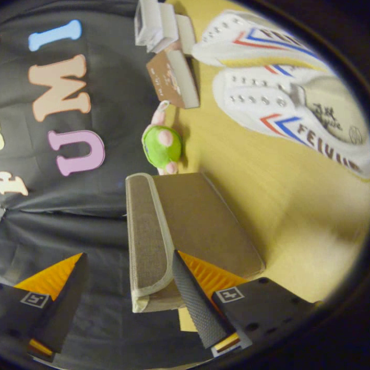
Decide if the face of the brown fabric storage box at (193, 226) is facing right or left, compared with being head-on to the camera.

Right.

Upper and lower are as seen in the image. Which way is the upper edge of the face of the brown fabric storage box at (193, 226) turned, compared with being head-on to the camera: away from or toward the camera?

Away.

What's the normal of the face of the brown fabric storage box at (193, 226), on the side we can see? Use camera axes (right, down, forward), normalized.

[0.20, -0.79, -0.57]

